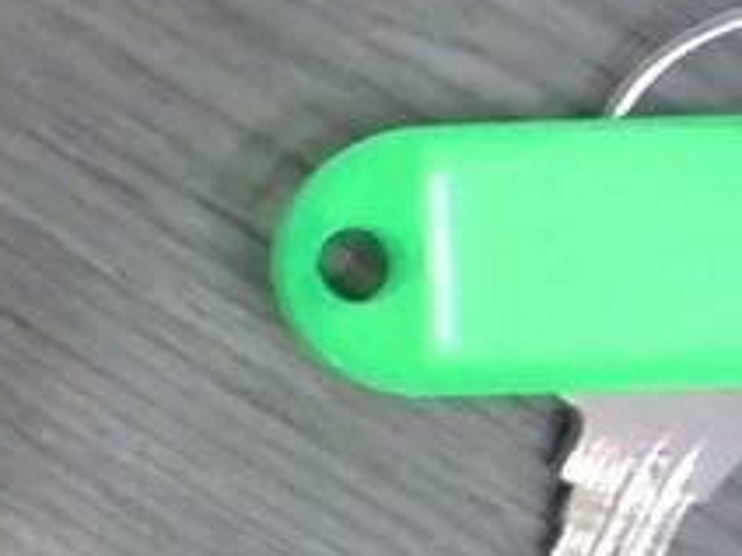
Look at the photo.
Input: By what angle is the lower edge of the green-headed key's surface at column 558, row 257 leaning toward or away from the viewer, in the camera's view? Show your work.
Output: Normal (right, down, forward): x=0.50, y=-0.06, z=-0.86
Result: 5° toward
